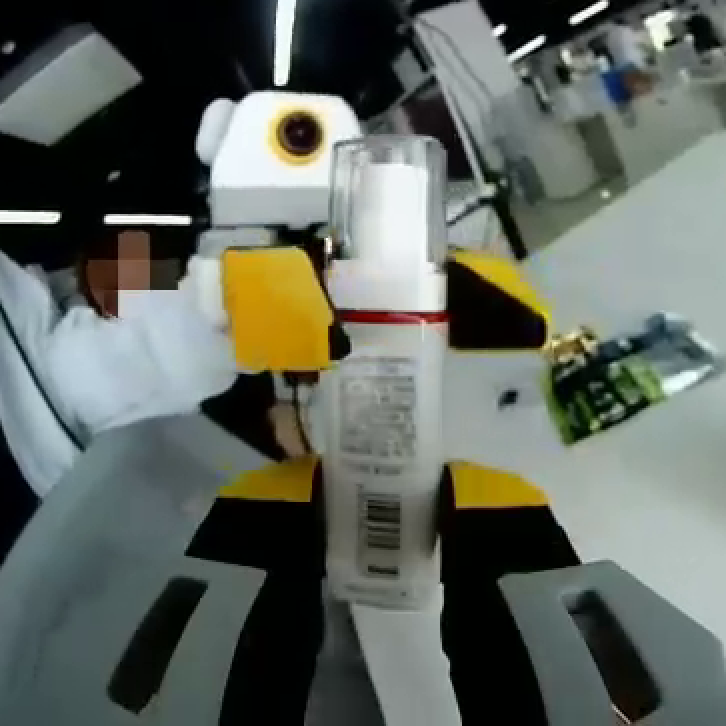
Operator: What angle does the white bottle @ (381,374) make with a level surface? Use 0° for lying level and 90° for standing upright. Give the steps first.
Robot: Ends: upper (386,135); lower (378,609)
Axis, lower to upper (right, down, forward): x=0.01, y=-0.99, z=-0.16
Up: x=-0.46, y=-0.81, z=-0.37
Result: 58 degrees.
